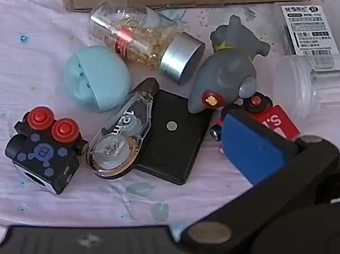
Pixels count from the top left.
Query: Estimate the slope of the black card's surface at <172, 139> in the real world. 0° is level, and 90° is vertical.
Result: 0 degrees
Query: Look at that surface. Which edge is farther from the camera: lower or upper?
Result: upper
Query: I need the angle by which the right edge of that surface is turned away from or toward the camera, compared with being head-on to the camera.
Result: away by 6 degrees
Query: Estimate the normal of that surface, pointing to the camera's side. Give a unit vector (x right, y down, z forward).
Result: [0.09, -0.44, -0.89]
